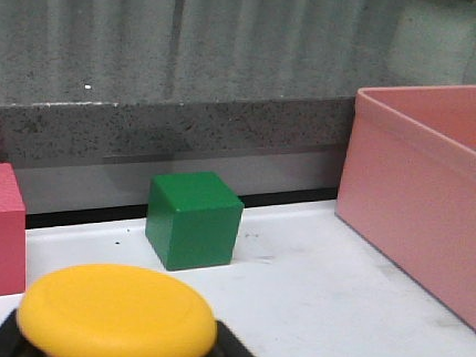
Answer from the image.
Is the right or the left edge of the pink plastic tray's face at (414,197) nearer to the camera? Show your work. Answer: Normal (right, down, forward): x=-0.87, y=0.12, z=-0.47
Result: right
